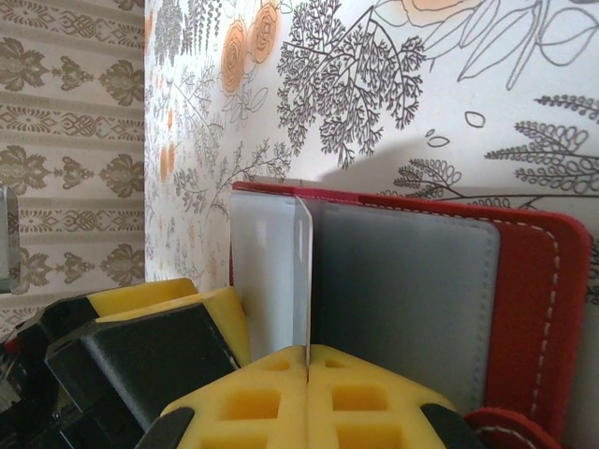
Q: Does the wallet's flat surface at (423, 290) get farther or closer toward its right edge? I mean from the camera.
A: Closer.
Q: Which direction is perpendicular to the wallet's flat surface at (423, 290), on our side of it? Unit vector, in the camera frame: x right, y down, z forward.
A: [-0.86, 0.03, -0.51]
